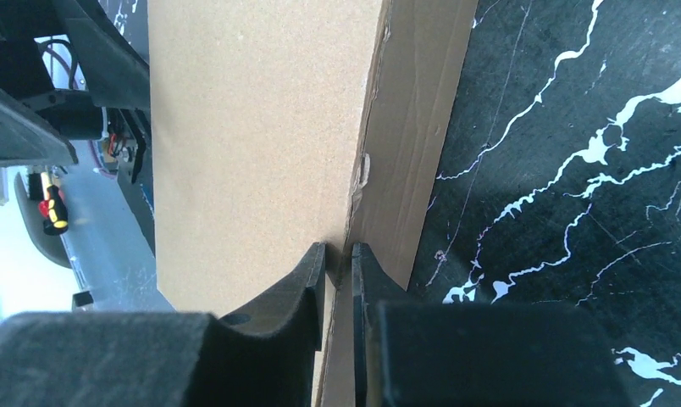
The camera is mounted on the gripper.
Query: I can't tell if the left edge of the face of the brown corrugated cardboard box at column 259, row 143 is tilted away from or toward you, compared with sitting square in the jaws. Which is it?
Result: away
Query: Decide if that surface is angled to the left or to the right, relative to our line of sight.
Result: left
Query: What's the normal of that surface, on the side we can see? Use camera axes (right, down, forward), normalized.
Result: [-0.68, 0.14, -0.71]
